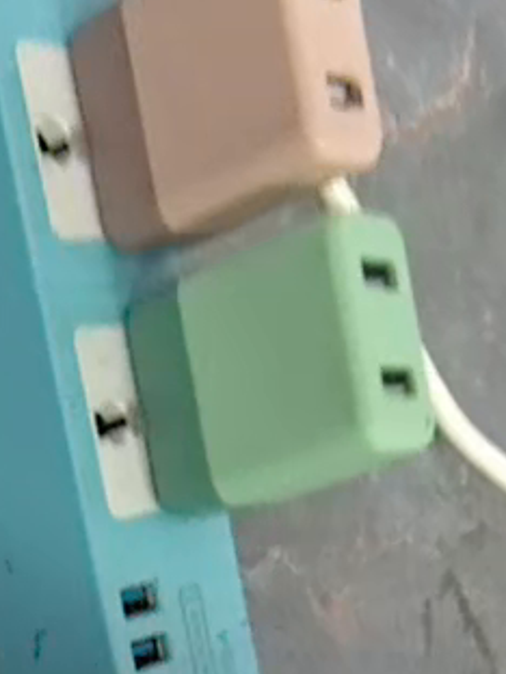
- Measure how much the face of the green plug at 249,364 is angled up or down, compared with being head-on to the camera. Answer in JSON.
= {"direction": "none", "degrees": 0}
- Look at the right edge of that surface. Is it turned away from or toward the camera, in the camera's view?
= toward
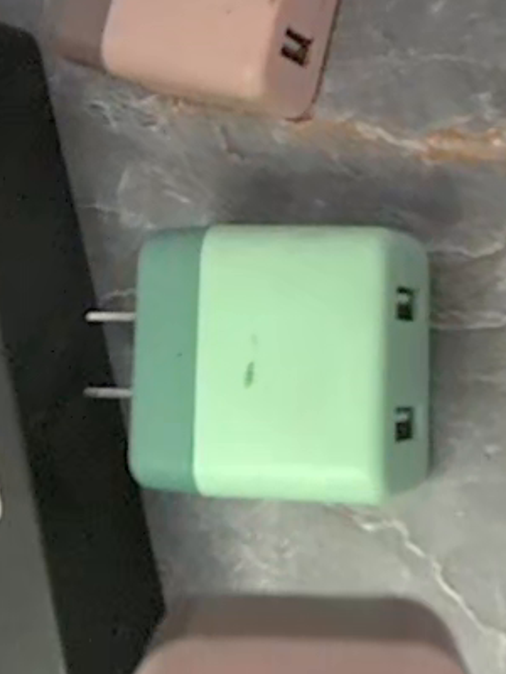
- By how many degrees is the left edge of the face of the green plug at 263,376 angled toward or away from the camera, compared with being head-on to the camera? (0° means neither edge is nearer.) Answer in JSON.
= {"direction": "away", "degrees": 23}
